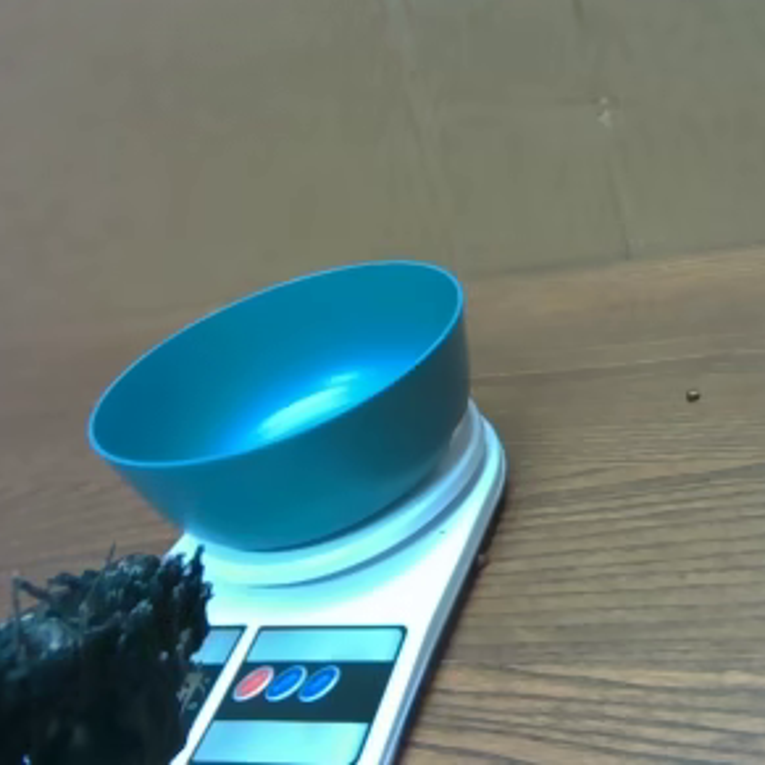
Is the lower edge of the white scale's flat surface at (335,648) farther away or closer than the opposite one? closer
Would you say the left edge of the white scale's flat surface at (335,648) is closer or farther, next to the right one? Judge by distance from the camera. farther
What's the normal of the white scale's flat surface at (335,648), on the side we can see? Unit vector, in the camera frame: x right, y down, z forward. x=-0.34, y=-0.78, z=-0.52
